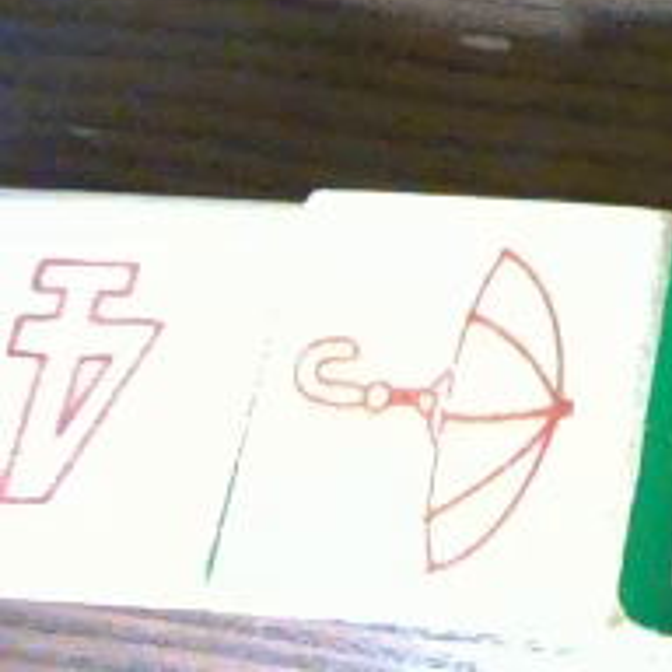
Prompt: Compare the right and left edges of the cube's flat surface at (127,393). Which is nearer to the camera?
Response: Right.

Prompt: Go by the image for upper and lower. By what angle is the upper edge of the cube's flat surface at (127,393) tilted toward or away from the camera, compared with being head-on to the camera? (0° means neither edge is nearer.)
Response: Away by 5°.

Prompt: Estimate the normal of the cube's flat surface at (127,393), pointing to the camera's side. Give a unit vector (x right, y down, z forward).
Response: x=-0.61, y=-0.08, z=-0.78

